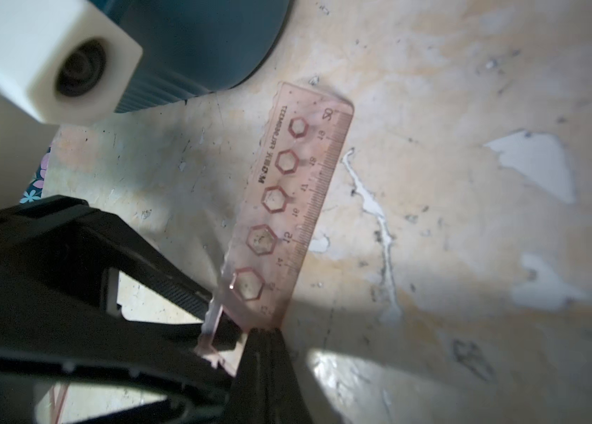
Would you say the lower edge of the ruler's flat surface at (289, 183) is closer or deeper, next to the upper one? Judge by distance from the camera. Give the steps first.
Normal (right, down, forward): x=-0.44, y=-0.09, z=-0.89
Result: closer
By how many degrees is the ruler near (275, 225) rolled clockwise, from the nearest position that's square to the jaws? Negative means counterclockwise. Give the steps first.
Ends: upper (321, 92); lower (226, 365)
Axis, lower to upper (right, down, forward): x=0.35, y=-0.94, z=-0.01
Fingers: x=-0.12, y=-0.46, z=0.88
Result: 21
